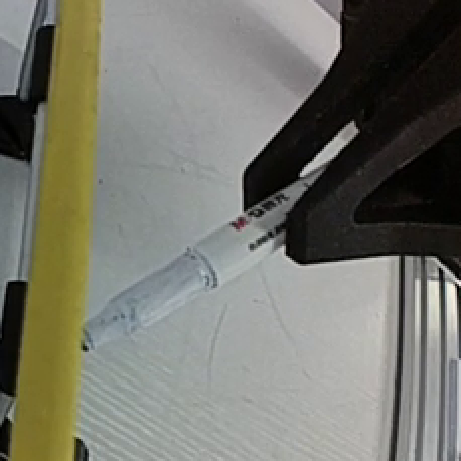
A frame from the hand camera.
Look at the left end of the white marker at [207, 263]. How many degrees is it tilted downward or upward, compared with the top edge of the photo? 34° down.
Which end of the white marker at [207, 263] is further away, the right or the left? Right.
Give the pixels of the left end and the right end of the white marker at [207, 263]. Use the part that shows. [83, 346] and [329, 177]
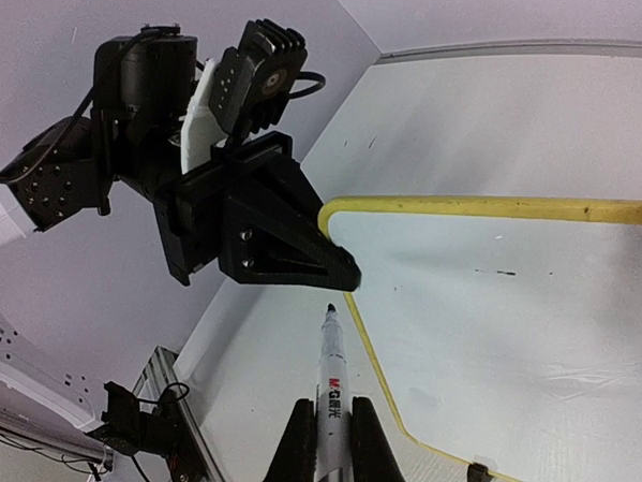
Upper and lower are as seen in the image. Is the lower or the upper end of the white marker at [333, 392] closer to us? Lower.
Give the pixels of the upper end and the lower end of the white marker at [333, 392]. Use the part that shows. [331, 304] and [334, 481]
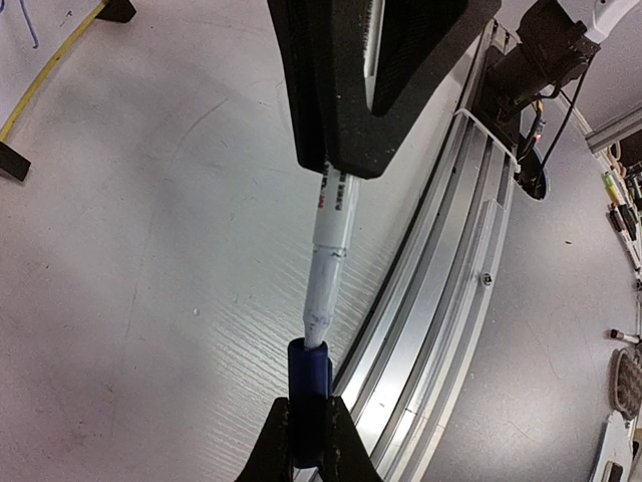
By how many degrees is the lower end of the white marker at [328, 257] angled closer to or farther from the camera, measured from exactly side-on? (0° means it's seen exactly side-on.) 9° farther.
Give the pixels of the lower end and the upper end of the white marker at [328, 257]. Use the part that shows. [311, 349] and [344, 165]
